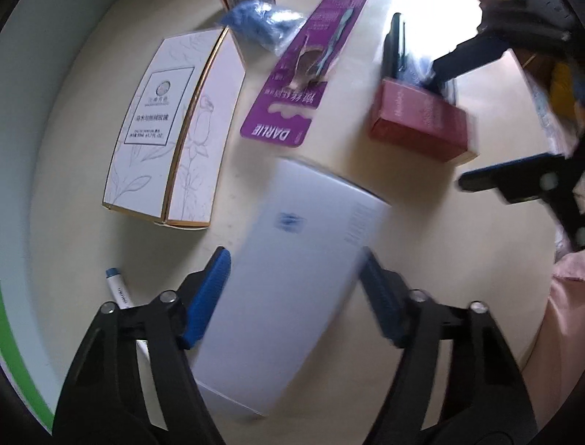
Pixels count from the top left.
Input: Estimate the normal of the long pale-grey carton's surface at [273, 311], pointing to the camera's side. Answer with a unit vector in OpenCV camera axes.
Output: [-0.08, -0.02, -1.00]
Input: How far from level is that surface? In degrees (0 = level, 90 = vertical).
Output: 2°
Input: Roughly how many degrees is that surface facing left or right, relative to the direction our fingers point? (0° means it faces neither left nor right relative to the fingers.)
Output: 5° left
